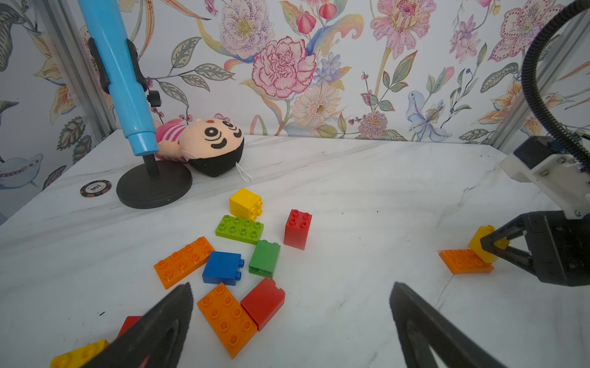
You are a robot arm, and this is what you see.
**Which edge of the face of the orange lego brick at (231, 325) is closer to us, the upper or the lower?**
lower

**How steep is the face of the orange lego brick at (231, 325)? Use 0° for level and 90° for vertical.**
3 degrees

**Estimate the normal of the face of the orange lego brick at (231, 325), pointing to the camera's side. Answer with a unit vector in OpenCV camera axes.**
(0.08, -0.76, -0.64)

